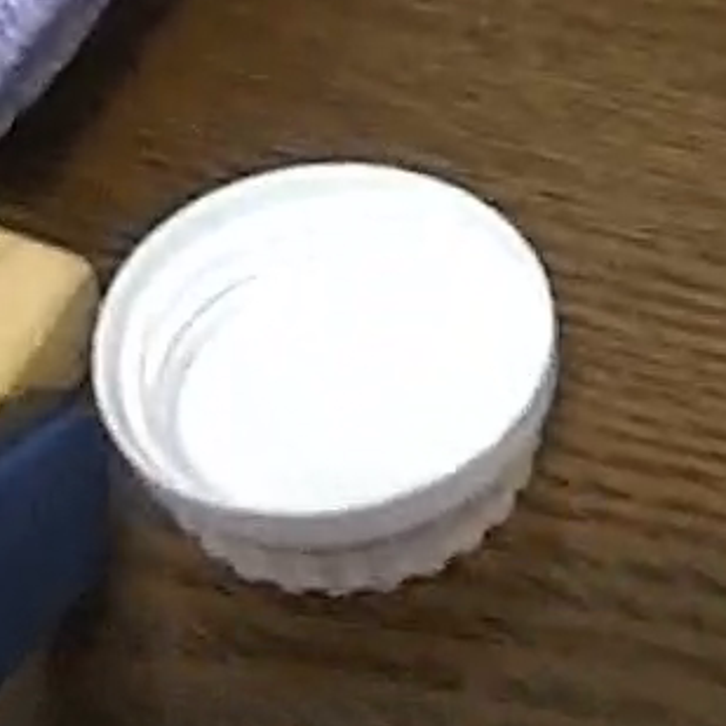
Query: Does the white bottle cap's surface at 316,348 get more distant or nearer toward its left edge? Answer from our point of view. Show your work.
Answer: Normal (right, down, forward): x=-0.10, y=-0.62, z=-0.78
Result: more distant
